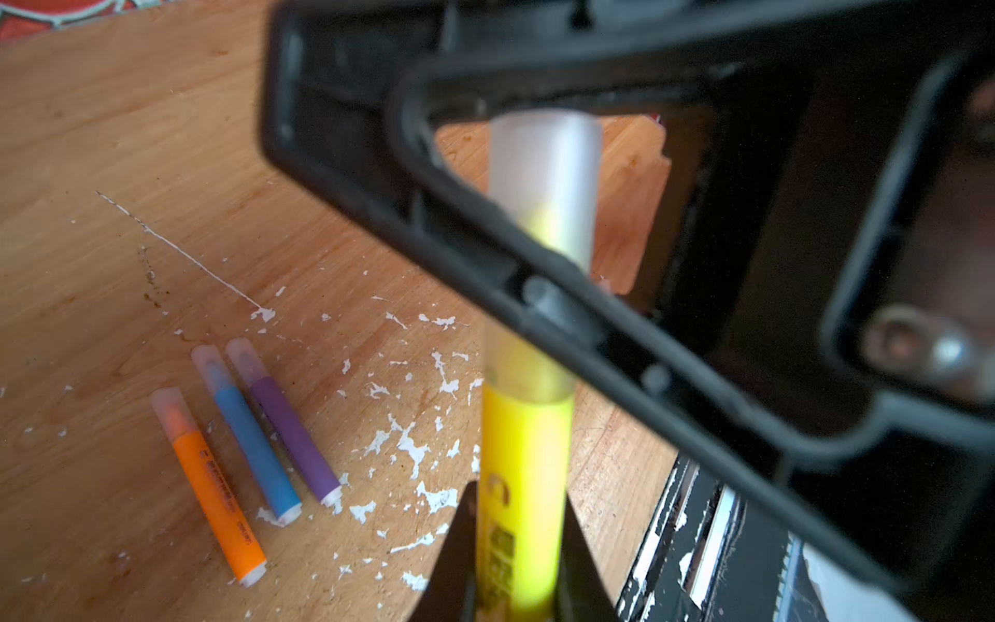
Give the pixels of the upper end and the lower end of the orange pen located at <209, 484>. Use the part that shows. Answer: <162, 388> and <256, 581>
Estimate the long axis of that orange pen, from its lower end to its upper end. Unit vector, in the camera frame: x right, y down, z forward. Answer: x=-0.62, y=-0.76, z=0.19
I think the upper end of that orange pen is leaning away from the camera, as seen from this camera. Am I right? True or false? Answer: true
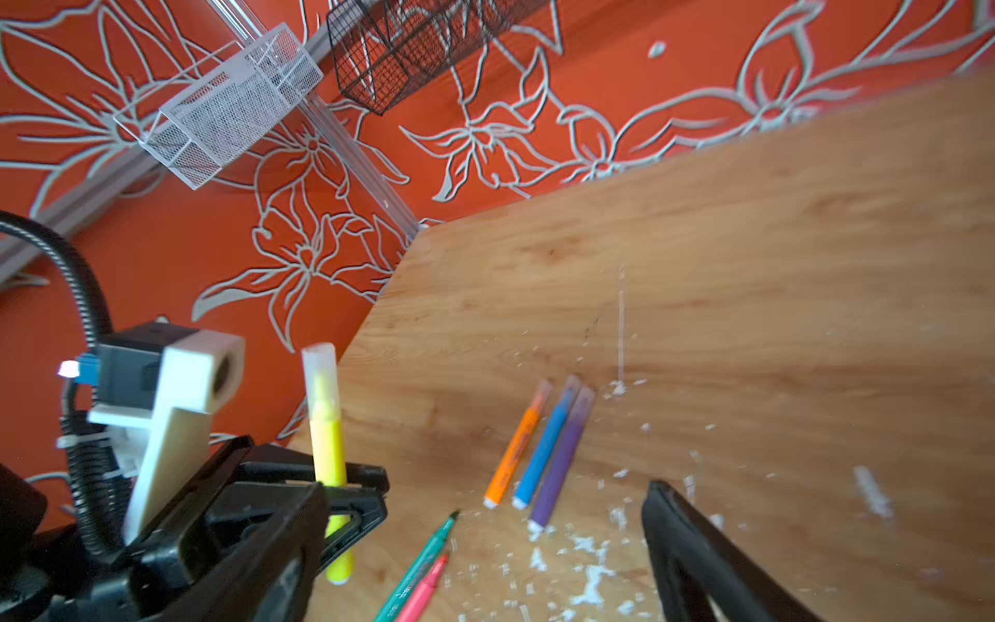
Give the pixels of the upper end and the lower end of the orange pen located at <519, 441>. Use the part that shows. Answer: <548, 381> and <488, 507>
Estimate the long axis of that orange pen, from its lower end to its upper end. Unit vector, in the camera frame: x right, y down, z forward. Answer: x=0.49, y=-0.78, z=0.39
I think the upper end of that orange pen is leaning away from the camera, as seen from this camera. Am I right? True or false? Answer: true
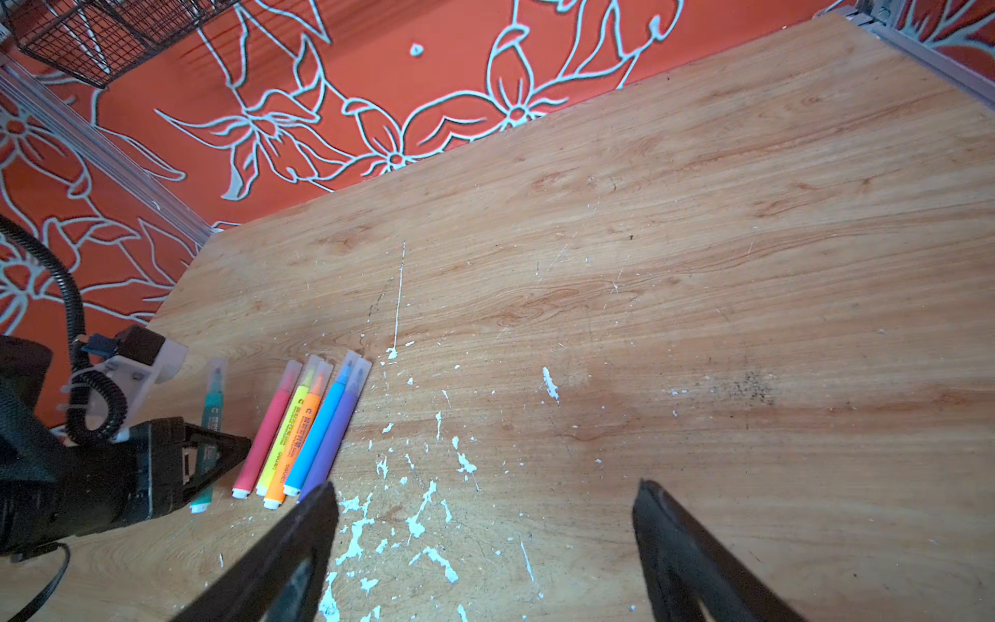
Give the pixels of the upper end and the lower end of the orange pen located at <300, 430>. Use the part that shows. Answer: <328, 362> and <267, 508>
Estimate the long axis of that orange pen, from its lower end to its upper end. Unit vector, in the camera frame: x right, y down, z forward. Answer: x=0.09, y=-0.79, z=0.60
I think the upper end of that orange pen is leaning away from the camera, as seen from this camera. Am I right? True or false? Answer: true
